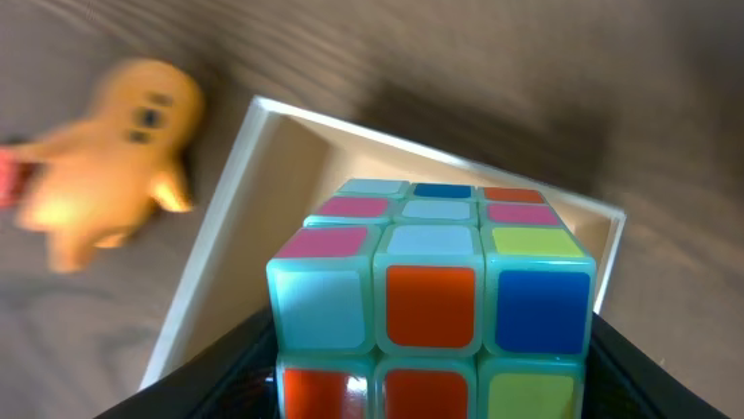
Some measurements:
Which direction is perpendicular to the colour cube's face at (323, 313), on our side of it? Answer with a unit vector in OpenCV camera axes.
(-0.18, 0.31, -0.93)
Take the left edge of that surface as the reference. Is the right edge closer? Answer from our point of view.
Yes.
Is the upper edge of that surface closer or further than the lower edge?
Closer.
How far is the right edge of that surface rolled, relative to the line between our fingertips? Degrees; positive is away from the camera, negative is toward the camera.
-3
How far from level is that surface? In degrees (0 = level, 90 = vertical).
23 degrees.
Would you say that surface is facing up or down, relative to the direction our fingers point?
Up.
